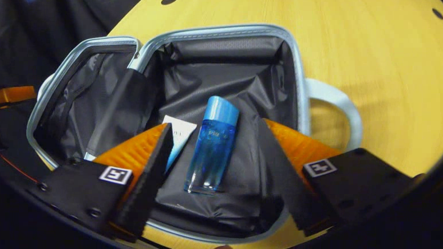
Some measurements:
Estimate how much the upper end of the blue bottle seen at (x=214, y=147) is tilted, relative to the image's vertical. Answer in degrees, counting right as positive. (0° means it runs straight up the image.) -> 15
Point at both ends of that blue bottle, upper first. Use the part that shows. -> (x=226, y=97) and (x=201, y=194)
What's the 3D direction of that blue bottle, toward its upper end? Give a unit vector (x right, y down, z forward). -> [0.19, -0.98, 0.11]
